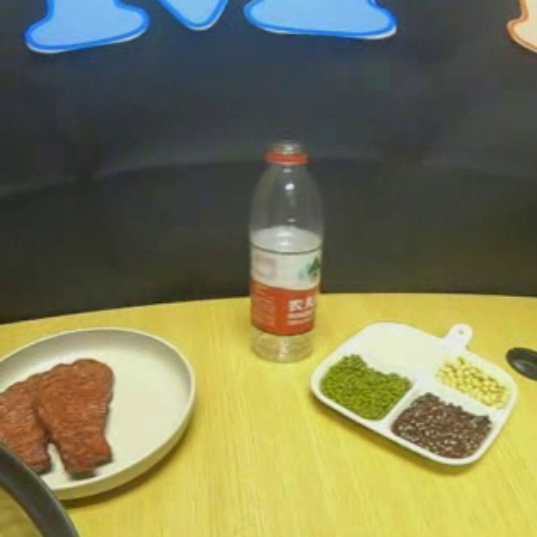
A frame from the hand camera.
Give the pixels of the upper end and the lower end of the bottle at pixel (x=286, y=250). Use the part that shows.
(x=287, y=140) and (x=280, y=361)

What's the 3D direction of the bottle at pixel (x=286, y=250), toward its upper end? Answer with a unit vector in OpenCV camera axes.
x=0.03, y=-0.97, z=-0.25

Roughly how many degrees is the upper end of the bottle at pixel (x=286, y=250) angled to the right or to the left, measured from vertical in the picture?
2° right

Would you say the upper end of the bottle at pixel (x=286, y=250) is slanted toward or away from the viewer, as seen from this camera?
toward

